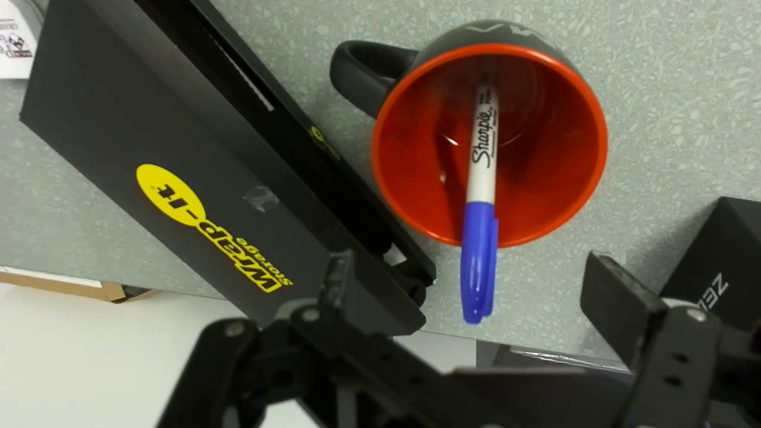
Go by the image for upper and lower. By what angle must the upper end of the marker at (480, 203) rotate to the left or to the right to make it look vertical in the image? Turn it 3 degrees left
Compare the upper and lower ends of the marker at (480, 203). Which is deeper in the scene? Upper
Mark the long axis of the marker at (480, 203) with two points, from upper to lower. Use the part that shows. (487, 79) and (474, 324)
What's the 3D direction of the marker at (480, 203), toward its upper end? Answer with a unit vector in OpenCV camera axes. (0.10, -0.97, 0.22)
